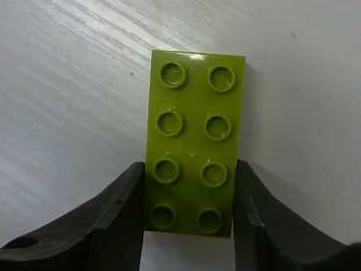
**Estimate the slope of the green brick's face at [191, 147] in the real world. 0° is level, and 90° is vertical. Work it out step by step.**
Normal (right, down, forward): x=-0.10, y=0.09, z=-0.99
Up: x=-0.09, y=0.11, z=-0.99
Result: 1°

